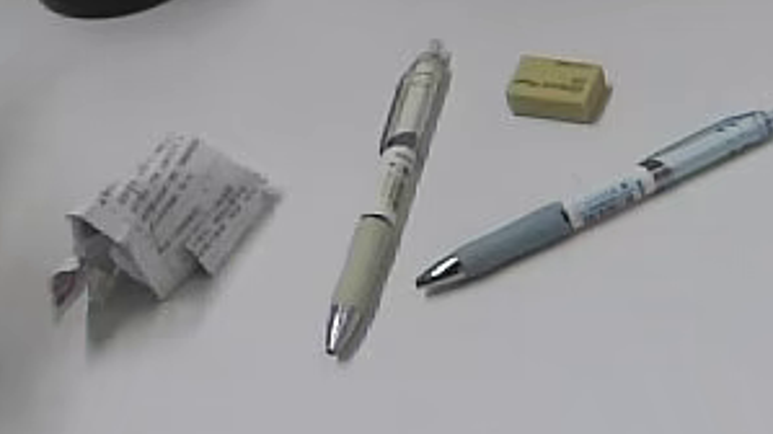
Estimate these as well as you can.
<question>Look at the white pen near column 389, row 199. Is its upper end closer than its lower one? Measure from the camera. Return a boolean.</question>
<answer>False</answer>
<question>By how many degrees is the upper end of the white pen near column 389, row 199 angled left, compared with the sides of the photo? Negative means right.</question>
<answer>-18</answer>
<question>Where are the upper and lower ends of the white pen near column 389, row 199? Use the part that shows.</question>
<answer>column 439, row 42 and column 338, row 357</answer>
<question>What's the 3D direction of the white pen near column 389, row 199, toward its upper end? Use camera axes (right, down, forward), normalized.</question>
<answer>x=0.23, y=-0.76, z=0.61</answer>
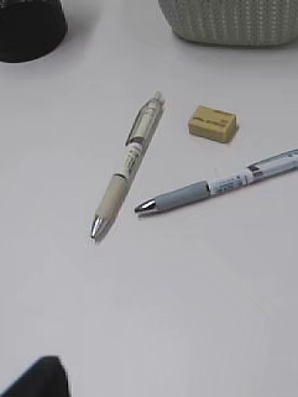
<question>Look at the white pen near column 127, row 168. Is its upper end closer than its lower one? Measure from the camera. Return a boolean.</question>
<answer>False</answer>
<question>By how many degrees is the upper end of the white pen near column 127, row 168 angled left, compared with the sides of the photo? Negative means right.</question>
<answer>-24</answer>
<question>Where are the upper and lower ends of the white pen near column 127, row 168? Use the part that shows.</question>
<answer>column 160, row 93 and column 95, row 240</answer>
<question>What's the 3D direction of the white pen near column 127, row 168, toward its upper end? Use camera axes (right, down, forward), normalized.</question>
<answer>x=0.30, y=-0.75, z=0.59</answer>
